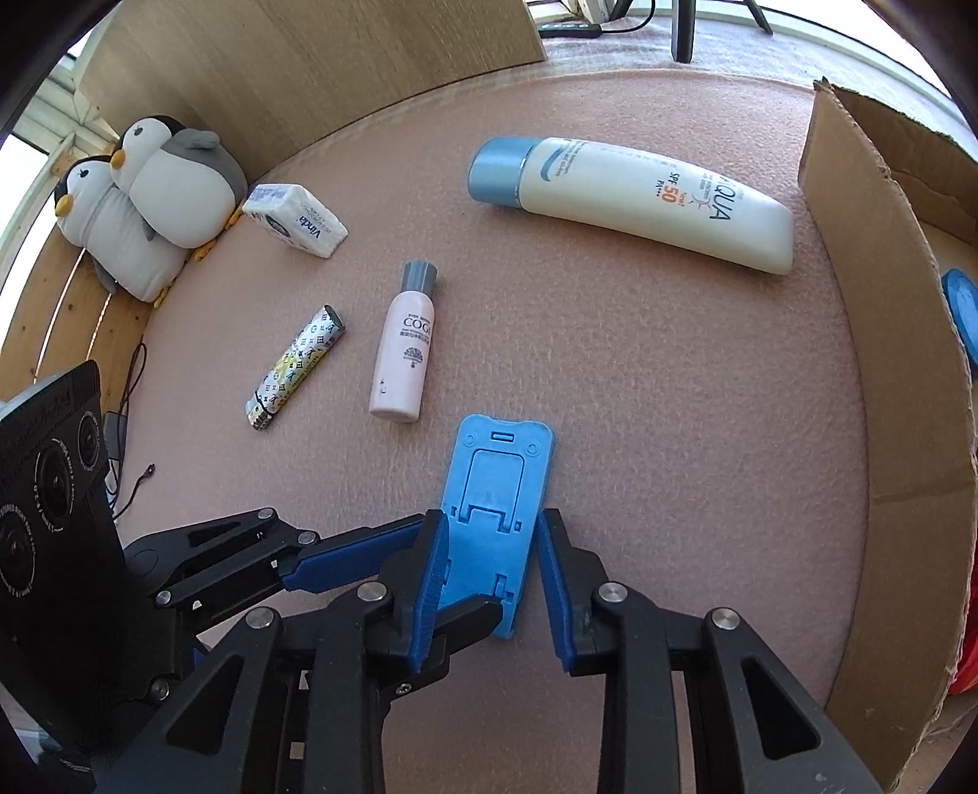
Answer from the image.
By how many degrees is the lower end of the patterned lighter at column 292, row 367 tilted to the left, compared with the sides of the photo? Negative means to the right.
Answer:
38
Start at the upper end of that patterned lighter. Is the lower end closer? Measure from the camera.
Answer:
No.
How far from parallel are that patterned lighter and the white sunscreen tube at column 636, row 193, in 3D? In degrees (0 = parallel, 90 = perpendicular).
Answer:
67 degrees.
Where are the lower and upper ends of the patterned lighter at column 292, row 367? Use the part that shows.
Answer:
column 250, row 425 and column 338, row 313
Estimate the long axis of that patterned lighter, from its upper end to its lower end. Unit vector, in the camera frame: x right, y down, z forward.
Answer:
x=-0.73, y=0.68, z=0.09
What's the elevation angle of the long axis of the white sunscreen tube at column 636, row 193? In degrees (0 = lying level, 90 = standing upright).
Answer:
2 degrees.
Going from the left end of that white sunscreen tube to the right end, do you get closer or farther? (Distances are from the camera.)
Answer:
Closer.
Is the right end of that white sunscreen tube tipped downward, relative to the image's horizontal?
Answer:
Yes.
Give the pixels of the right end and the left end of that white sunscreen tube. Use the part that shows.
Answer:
column 796, row 251 and column 467, row 169
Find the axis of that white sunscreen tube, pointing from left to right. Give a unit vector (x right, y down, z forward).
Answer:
x=0.83, y=0.37, z=-0.42
